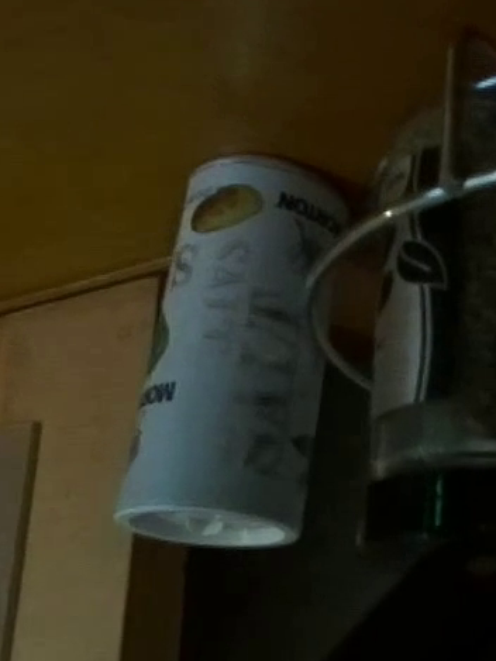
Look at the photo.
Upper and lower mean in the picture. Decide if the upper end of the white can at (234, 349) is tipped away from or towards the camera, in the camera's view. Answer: away from the camera
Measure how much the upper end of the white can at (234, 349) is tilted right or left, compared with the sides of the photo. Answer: 6° right
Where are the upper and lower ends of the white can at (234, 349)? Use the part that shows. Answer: (253, 155) and (214, 546)
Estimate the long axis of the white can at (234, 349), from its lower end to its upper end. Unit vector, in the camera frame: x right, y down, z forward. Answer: (0.08, -0.93, 0.35)
